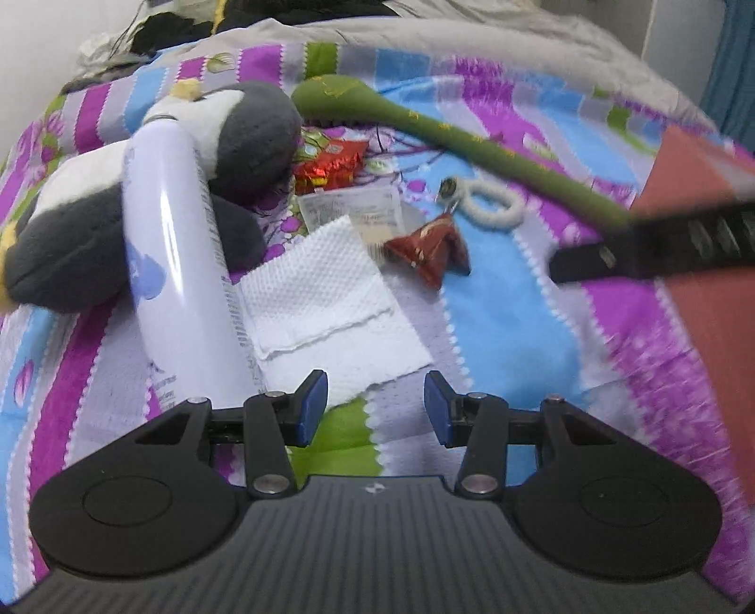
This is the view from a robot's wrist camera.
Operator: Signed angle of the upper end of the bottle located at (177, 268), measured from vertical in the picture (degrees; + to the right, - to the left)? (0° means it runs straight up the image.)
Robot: -12
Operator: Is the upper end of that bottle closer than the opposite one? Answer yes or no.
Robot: No
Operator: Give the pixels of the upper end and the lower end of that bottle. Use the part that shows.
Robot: (157, 119) and (222, 413)
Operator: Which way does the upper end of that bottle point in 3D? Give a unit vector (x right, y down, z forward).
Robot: (-0.40, -0.90, 0.17)
